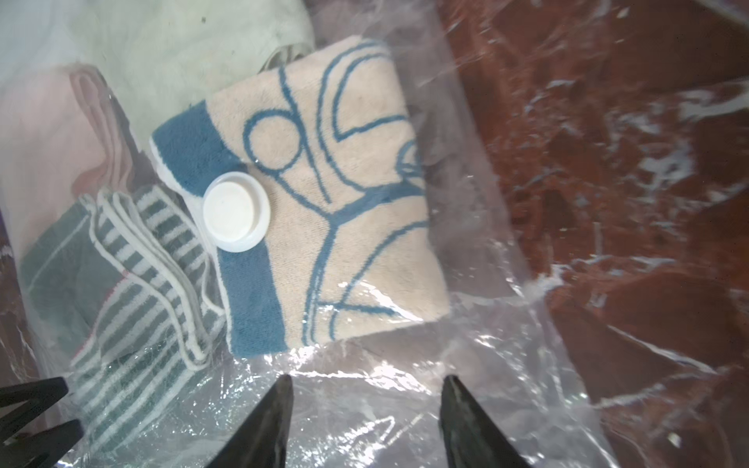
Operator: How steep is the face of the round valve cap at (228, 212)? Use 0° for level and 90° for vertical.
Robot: 8°
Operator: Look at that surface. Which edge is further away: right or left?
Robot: left
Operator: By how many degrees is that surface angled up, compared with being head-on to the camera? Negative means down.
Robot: -5
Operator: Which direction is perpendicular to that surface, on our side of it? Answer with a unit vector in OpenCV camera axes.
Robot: (-0.12, 0.13, -0.98)
